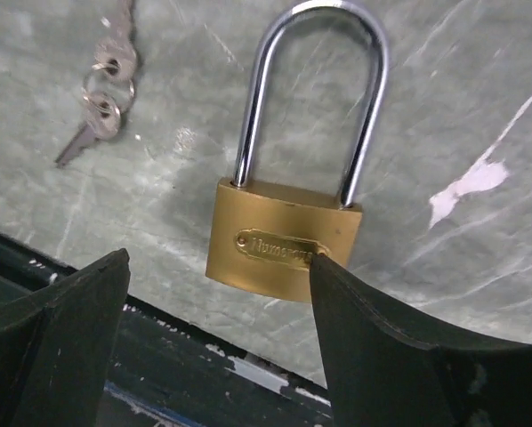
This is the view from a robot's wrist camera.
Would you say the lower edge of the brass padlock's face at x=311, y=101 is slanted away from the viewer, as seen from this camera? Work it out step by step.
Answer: Normal (right, down, forward): (-0.10, 0.41, -0.91)
Result: Yes.
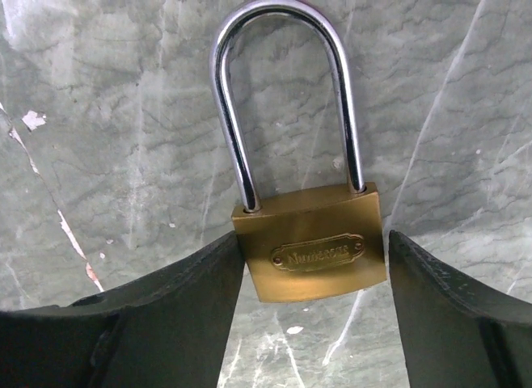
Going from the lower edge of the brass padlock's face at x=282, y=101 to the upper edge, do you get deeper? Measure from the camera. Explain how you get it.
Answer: Normal (right, down, forward): (-0.10, 0.46, -0.88)
Result: No.
